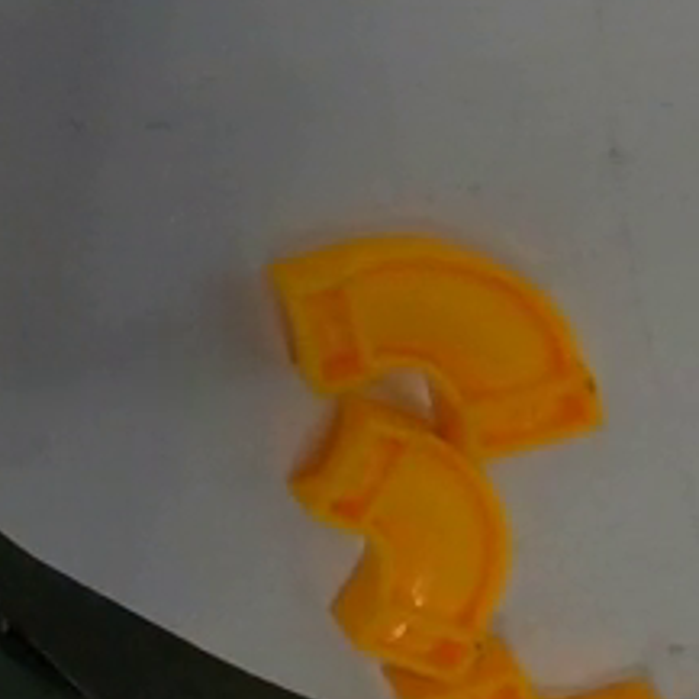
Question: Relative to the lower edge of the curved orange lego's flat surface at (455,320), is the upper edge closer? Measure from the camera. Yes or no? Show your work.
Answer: Normal (right, down, forward): (0.39, 0.35, -0.85)
Result: Yes

